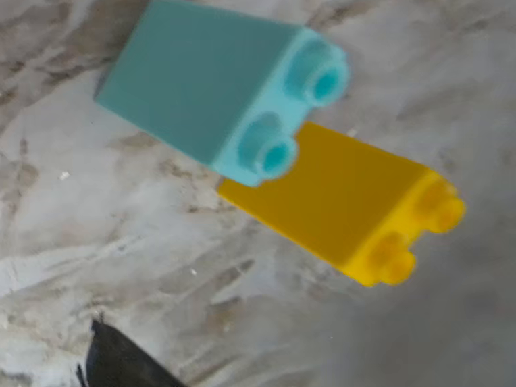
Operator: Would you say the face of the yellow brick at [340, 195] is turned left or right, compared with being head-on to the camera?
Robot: Left
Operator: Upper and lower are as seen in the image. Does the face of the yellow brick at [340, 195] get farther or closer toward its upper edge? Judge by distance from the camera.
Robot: Farther
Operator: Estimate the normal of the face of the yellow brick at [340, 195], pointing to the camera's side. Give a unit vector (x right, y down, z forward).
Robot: [-0.24, -0.18, -0.95]
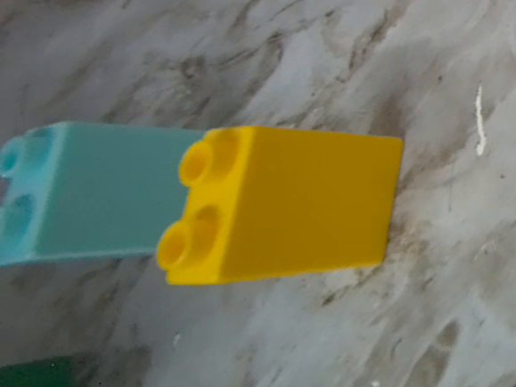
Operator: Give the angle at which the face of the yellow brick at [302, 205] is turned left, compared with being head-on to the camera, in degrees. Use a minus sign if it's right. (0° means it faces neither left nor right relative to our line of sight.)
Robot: -35
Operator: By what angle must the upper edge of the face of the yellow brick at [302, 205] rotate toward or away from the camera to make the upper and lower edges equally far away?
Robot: Turn it away from the camera by 4 degrees
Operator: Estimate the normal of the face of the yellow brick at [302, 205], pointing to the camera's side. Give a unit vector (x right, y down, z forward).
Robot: [0.53, 0.05, -0.85]
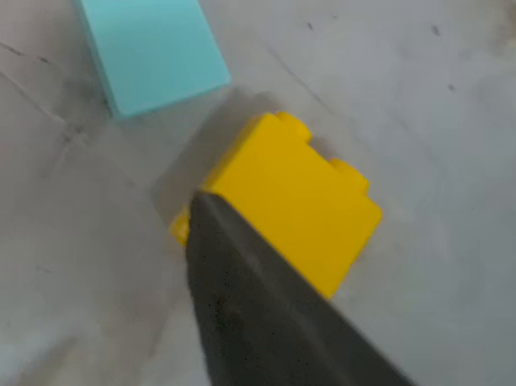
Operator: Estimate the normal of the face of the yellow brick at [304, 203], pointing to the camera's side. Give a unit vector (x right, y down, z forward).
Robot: [0.32, -0.01, -0.95]
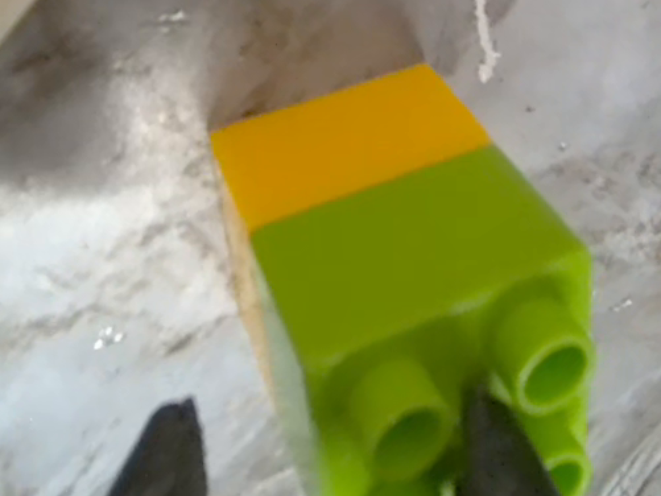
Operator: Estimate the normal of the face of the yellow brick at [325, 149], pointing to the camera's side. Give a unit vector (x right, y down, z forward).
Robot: [-0.09, -0.69, -0.72]
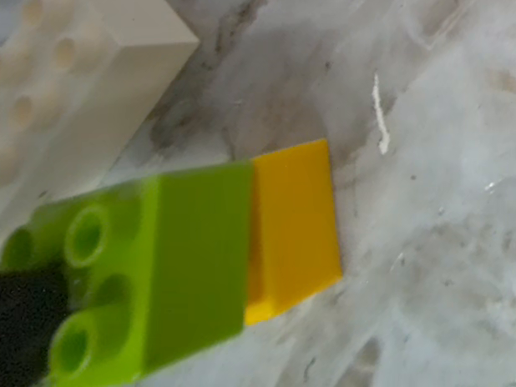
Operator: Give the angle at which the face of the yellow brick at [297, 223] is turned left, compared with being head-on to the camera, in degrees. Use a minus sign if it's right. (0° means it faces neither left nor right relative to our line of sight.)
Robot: -40
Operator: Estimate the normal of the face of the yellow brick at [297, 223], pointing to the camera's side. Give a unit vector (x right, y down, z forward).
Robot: [0.60, -0.13, -0.79]
